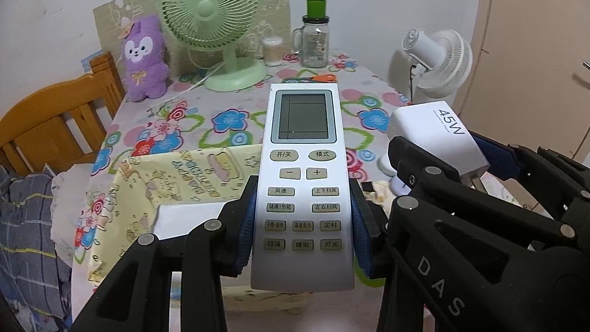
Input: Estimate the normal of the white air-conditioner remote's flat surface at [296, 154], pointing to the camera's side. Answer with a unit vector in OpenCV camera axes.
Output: (-0.03, -0.48, -0.88)
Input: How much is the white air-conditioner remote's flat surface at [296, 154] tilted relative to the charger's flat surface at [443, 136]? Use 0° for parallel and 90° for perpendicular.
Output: 6°
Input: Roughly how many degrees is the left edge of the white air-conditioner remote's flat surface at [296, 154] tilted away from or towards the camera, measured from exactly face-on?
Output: 1° away from the camera
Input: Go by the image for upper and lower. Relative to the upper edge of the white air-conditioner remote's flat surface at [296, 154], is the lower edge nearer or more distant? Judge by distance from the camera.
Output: nearer
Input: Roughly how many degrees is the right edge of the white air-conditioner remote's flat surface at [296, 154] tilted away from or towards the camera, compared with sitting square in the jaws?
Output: 1° towards the camera
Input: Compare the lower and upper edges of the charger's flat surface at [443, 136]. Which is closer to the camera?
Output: the lower edge
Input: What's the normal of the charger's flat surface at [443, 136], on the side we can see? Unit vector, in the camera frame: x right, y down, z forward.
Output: (-0.11, -0.52, -0.84)
